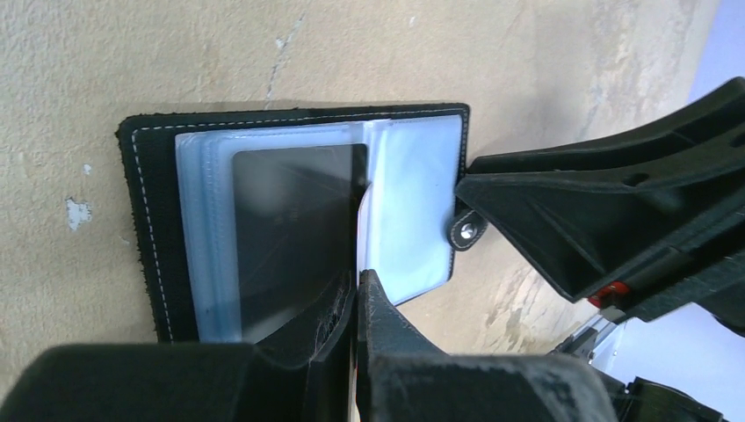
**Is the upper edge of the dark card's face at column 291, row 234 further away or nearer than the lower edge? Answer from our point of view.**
nearer

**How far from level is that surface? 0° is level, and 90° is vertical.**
1 deg

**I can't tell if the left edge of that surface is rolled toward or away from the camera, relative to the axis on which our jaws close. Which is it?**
toward

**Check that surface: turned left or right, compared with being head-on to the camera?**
right

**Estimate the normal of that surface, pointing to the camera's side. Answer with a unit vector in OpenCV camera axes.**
[0.66, 0.27, -0.70]

